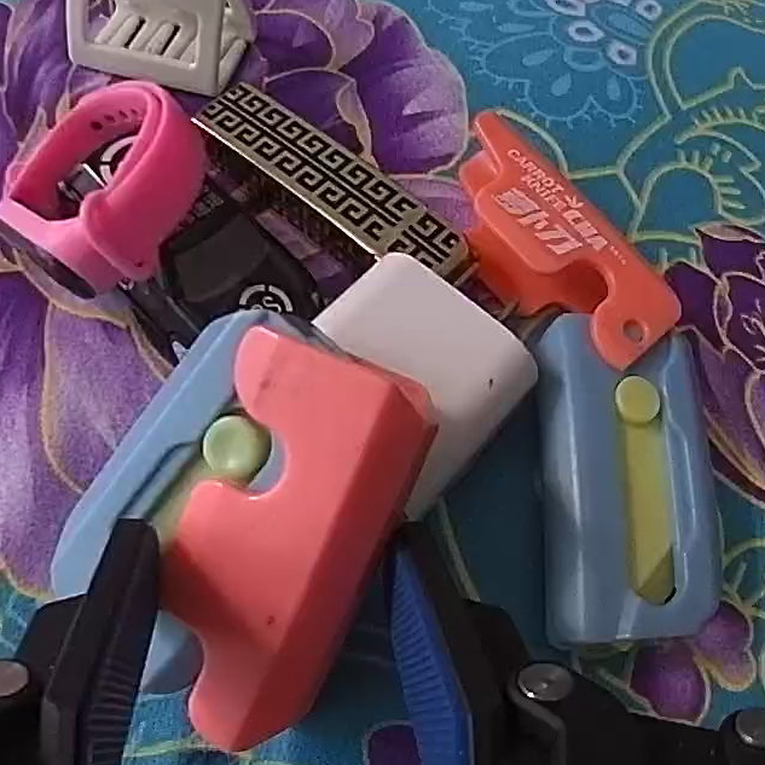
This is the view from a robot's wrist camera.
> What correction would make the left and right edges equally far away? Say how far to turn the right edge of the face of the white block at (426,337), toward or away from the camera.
Turn it toward the camera by 6°
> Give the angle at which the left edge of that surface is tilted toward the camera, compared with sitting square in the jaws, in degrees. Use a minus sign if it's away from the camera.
-7
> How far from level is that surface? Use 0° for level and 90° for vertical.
4°
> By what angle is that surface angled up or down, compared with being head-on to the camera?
Up by 29°
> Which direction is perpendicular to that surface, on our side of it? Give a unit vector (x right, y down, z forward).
x=0.04, y=-0.42, z=-0.91
